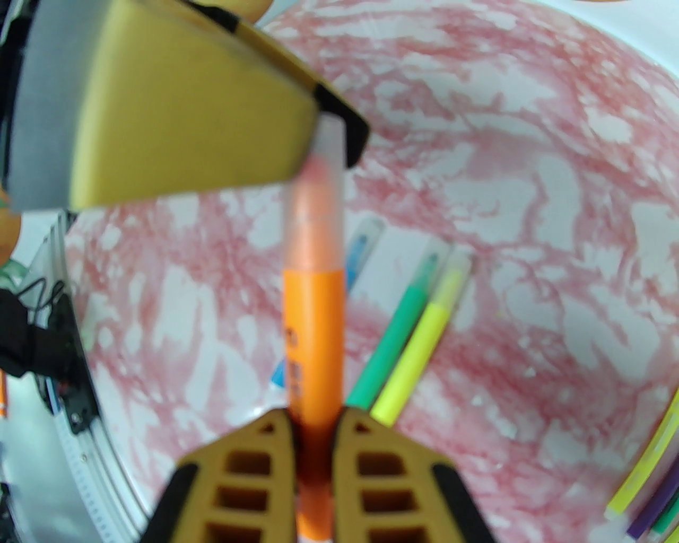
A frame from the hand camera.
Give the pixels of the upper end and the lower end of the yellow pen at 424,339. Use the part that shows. 464,253 and 379,422
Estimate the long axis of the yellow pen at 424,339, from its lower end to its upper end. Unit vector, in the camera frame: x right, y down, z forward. [0.48, -0.85, 0.21]
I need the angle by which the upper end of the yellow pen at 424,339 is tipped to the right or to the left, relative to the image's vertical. To the right by 27 degrees
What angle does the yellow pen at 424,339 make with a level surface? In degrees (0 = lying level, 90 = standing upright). 3 degrees
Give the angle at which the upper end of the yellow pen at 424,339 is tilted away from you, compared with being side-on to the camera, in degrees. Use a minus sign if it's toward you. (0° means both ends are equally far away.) 10
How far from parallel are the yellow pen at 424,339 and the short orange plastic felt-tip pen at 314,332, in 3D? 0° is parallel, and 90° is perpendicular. 34 degrees
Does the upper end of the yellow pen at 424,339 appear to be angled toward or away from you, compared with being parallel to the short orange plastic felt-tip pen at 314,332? Away from me
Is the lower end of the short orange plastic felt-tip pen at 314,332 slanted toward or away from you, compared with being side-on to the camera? Away from me
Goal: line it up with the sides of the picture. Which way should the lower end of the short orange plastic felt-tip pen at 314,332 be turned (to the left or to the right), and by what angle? Turn it to the right by 1 degree
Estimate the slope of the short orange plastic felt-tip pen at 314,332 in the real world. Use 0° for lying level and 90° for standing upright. 27 degrees
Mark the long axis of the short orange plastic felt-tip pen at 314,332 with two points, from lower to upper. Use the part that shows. 311,540 and 318,114
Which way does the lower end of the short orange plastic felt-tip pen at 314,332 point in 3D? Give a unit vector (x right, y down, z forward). [-0.02, 0.99, 0.13]
